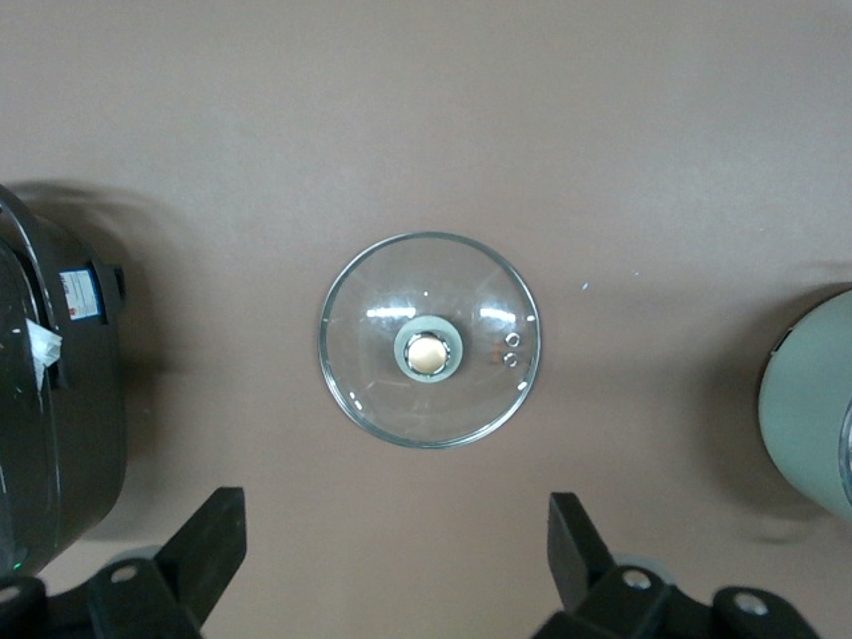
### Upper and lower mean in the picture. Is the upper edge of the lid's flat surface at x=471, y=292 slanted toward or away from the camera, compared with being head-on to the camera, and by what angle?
5° toward the camera.

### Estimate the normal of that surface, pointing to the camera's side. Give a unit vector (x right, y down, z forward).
[-0.04, 0.14, -0.99]

